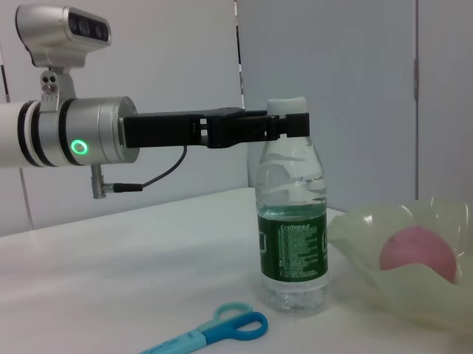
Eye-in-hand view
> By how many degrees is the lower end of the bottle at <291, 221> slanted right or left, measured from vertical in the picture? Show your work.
Ends: lower <296, 311>; upper <286, 135>
Result: 3 degrees right.
